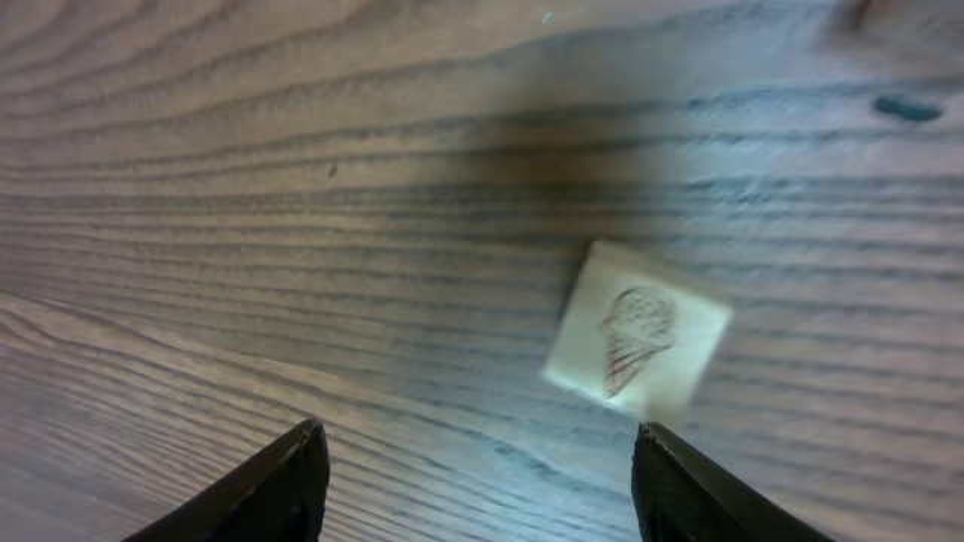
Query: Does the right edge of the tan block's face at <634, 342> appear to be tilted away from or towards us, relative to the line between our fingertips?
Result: towards
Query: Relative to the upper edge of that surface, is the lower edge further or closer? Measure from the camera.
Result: further
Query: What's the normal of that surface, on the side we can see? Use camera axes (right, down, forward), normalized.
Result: [-0.23, 0.17, -0.96]
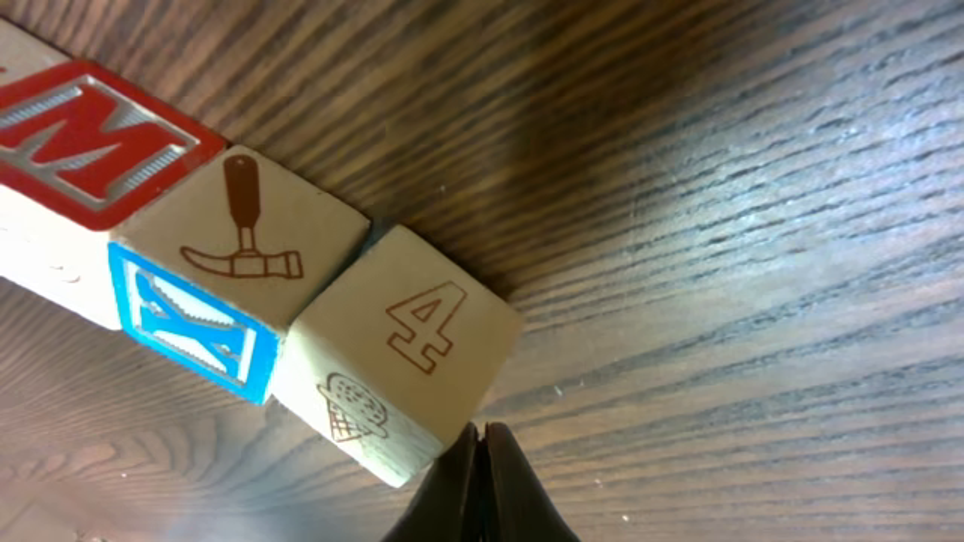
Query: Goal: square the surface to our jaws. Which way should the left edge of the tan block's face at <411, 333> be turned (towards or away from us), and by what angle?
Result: turn it 20 degrees away from us
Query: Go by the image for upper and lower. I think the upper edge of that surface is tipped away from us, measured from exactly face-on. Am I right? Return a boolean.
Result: true
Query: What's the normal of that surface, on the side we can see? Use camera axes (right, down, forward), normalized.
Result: [0.34, -0.44, -0.83]
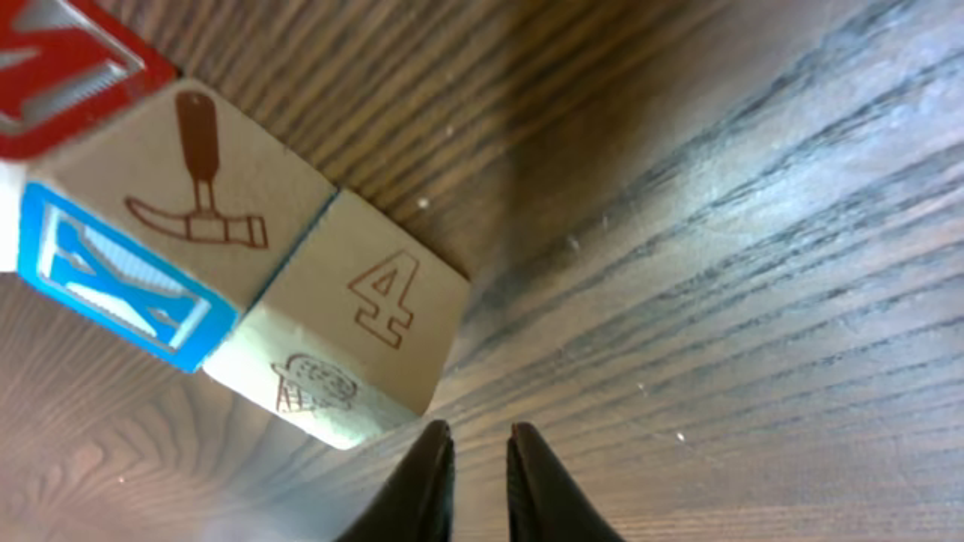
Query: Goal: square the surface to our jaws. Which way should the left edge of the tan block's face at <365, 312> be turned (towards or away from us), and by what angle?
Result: turn it 38 degrees away from us
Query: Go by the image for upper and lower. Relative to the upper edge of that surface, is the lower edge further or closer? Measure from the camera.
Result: closer
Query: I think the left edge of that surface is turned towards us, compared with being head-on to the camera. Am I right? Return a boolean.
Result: true
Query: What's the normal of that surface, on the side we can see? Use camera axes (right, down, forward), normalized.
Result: [0.62, -0.40, -0.67]
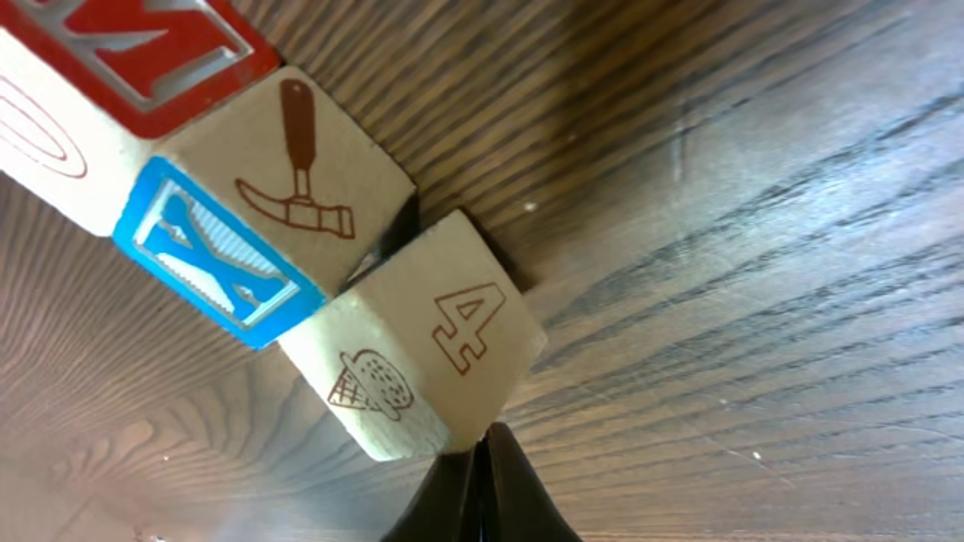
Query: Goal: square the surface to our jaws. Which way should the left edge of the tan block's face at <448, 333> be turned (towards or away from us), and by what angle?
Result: turn it 36 degrees away from us
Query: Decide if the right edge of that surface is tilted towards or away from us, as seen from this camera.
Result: away
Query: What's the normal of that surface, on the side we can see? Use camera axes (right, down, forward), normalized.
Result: [0.60, -0.24, -0.77]
